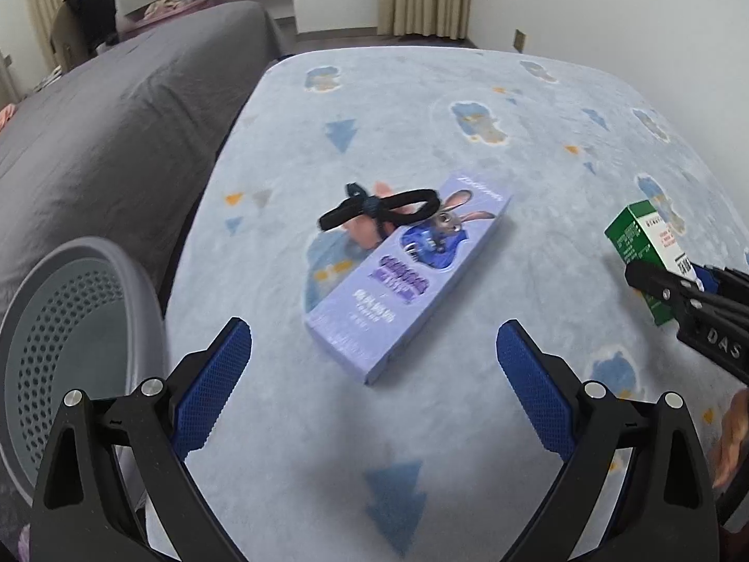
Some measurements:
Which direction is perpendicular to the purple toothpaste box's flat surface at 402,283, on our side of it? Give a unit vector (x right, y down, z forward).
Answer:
(-0.01, -0.49, -0.87)
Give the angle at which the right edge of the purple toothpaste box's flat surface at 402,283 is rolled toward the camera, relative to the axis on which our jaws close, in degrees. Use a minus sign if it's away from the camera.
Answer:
1
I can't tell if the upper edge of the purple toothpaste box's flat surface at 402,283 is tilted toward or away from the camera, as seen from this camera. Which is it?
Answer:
Away.
